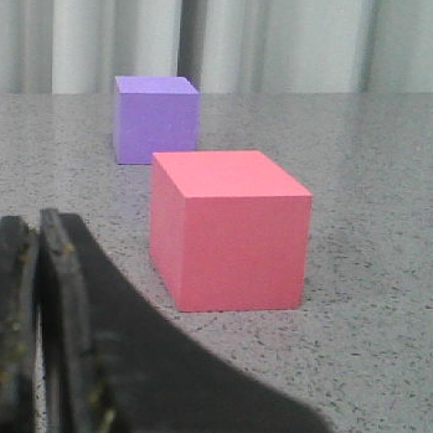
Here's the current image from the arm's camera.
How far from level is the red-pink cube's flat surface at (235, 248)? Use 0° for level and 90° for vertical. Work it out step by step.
Normal (right, down, forward): [0.29, 0.45, -0.85]
Up: [0.09, -0.90, -0.42]
Result: 89°.

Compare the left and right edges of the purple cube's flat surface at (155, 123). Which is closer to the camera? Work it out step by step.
Normal (right, down, forward): [0.22, 0.45, -0.87]
Result: Left.

